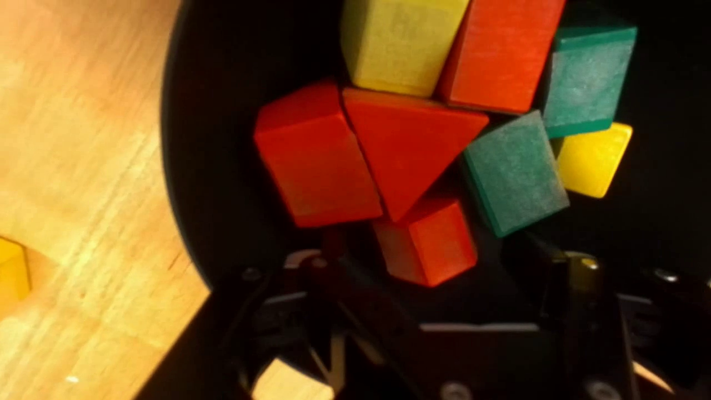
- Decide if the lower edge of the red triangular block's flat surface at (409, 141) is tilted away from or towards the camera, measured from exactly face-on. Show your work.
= Normal (right, down, forward): [0.03, 0.47, -0.88]
Result: away
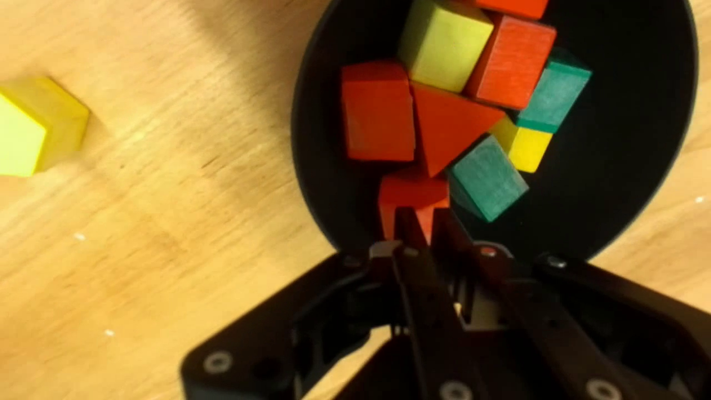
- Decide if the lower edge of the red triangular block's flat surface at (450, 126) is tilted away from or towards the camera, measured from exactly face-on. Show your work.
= Normal (right, down, forward): [0.08, 0.33, -0.94]
Result: away
